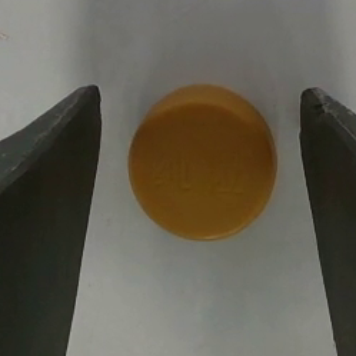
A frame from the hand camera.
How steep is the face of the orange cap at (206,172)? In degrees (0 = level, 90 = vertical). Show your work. Normal (right, down, forward): [-0.14, 0.32, -0.94]
Up: [-0.16, 0.29, -0.94]
Result: 2°.
